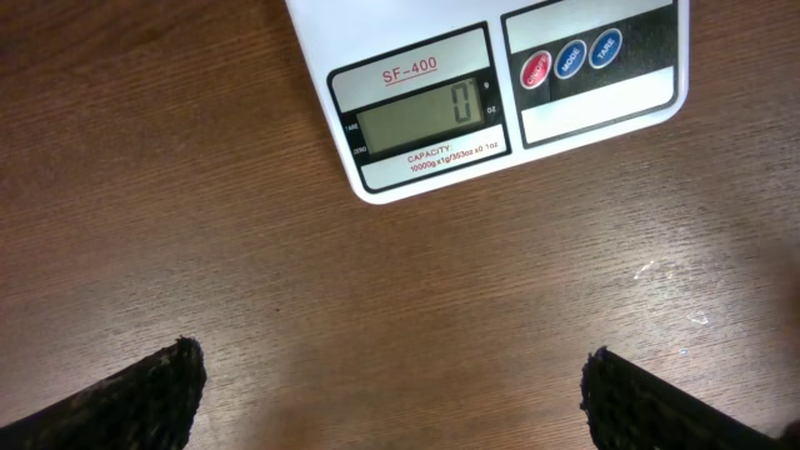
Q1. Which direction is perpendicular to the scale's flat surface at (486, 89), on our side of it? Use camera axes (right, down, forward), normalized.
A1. [0.03, 0.40, -0.92]

